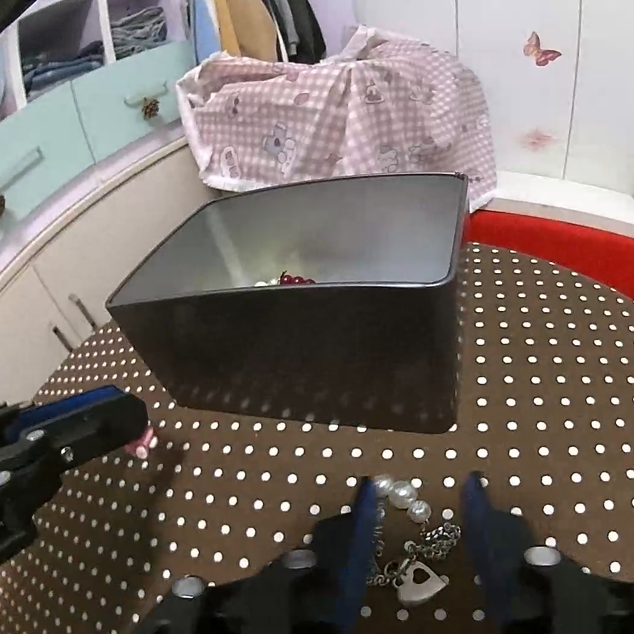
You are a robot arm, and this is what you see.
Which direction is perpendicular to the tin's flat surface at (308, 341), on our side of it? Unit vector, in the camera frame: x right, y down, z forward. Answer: (-0.31, 0.65, -0.69)
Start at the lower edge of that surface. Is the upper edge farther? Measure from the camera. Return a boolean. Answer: False
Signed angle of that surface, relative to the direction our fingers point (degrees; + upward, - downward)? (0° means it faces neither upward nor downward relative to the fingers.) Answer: -39
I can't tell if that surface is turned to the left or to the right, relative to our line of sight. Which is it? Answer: To the left.
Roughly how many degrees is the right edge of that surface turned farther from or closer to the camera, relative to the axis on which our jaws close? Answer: Closer to the camera by 8 deg.
